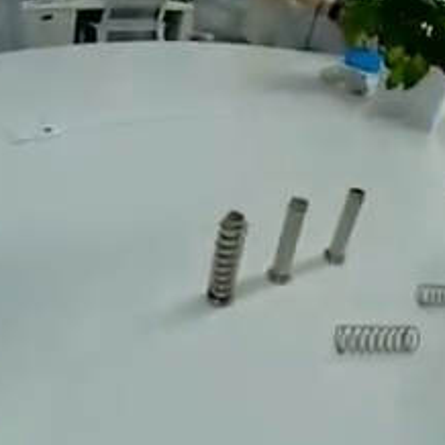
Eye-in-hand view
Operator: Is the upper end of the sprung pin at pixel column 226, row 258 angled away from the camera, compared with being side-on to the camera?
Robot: nope
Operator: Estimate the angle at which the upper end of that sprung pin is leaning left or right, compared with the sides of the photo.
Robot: right by 12°
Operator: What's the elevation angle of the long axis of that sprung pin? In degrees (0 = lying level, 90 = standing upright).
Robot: 88°
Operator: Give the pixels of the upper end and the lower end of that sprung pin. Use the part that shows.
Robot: column 236, row 211 and column 217, row 305
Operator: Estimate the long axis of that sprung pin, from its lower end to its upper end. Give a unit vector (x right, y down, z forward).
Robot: x=0.16, y=-0.84, z=-0.52
